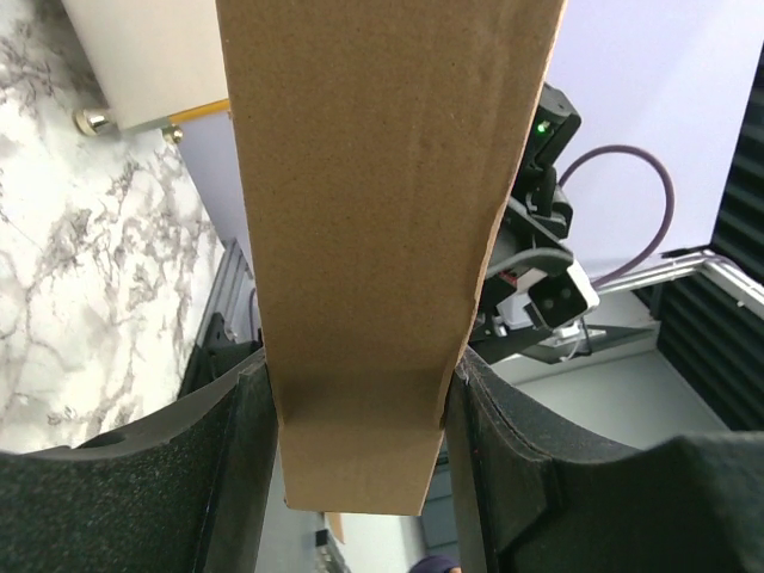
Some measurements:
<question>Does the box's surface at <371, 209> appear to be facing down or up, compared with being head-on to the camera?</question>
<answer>Down</answer>
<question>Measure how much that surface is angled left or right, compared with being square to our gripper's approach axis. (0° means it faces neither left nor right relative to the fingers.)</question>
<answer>1° left</answer>
